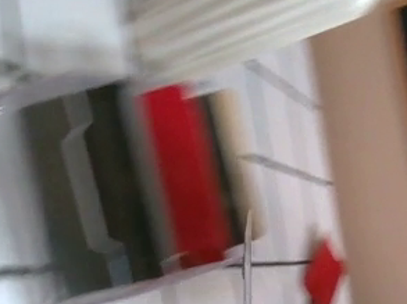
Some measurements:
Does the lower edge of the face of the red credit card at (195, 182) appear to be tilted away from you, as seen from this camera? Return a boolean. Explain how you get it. Normal (right, down, forward): x=0.66, y=-0.24, z=-0.71
Result: False
